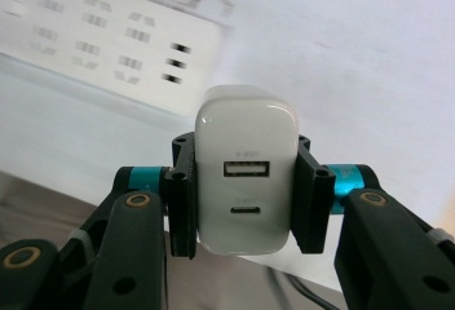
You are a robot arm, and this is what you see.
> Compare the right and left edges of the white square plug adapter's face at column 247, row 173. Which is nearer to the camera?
Left.
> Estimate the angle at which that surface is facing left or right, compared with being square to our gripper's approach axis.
2 degrees right.
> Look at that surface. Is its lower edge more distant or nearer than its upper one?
More distant.
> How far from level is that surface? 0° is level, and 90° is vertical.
7 degrees.
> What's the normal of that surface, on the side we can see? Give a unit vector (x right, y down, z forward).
x=0.09, y=0.27, z=-0.96
